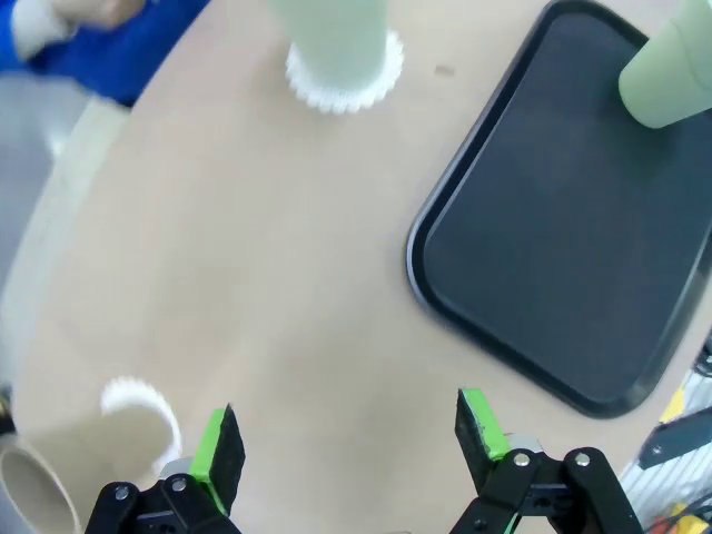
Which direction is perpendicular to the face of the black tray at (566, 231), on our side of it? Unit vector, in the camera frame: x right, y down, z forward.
[-0.08, 0.01, -1.00]
